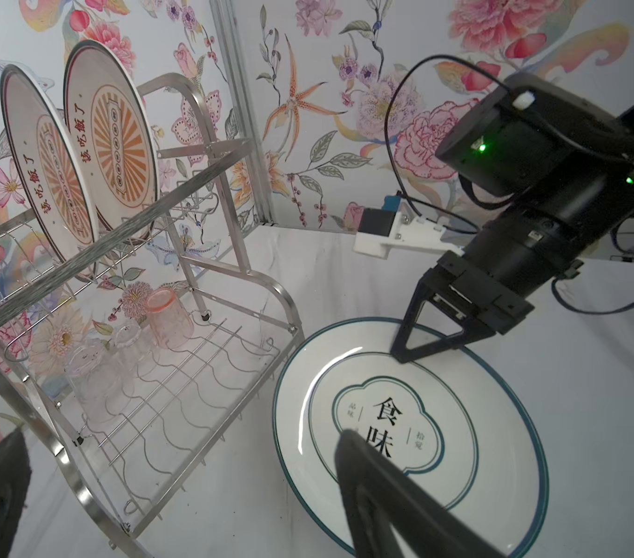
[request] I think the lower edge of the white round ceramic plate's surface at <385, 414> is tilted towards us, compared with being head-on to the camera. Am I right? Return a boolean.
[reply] True
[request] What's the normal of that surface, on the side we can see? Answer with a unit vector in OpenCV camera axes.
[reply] x=0.06, y=-0.57, z=-0.82
